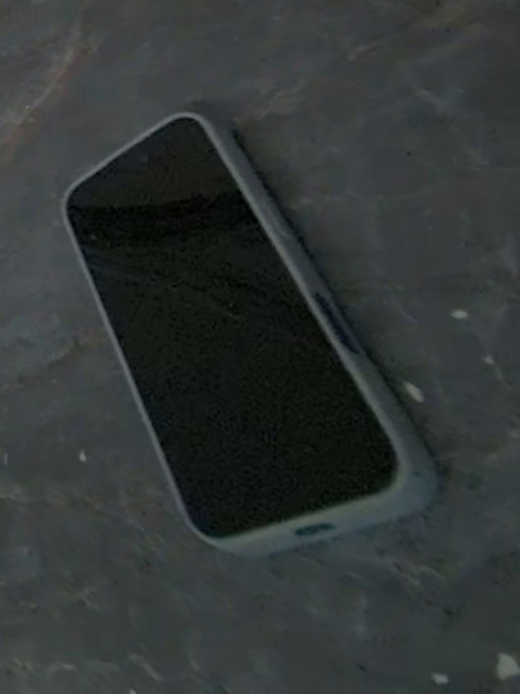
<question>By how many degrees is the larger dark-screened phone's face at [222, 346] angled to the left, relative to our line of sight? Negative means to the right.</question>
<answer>42</answer>
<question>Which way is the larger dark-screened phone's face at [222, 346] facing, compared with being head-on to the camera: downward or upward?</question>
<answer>up</answer>
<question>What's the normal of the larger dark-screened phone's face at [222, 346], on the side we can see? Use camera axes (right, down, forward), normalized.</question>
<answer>[-0.64, -0.27, -0.72]</answer>
